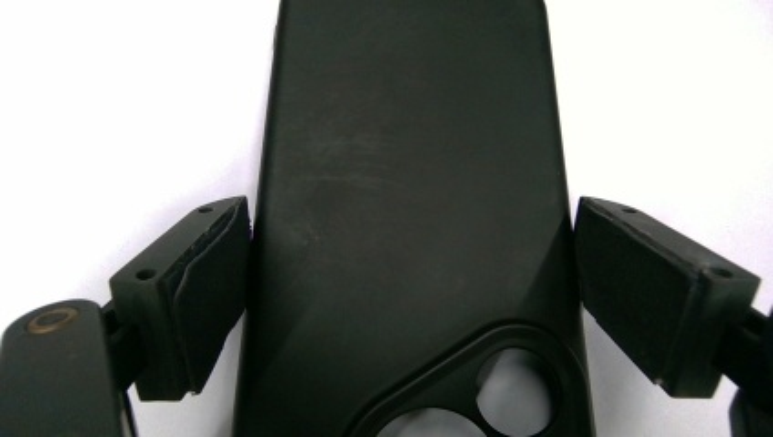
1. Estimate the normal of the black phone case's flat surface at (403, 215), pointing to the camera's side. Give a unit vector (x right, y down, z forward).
x=0.02, y=-0.26, z=-0.97
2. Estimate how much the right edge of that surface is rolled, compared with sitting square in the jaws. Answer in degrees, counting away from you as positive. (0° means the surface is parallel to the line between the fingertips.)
1
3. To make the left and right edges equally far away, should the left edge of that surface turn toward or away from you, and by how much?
Turn it away from me by 4 degrees
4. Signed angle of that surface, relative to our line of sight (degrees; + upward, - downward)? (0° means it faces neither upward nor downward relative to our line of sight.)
15
